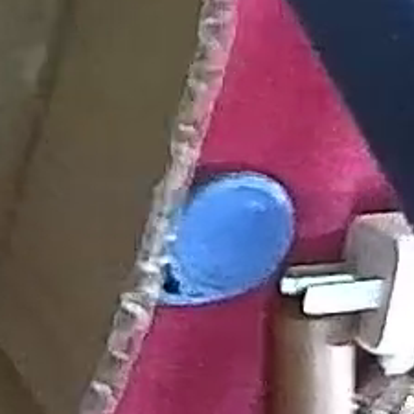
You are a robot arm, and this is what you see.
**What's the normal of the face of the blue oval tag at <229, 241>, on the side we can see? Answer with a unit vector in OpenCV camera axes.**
x=0.38, y=0.29, z=-0.88

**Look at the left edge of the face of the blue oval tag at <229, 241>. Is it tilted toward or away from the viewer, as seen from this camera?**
Toward the viewer.

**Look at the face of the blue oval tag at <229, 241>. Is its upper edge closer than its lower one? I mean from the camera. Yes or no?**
Yes.

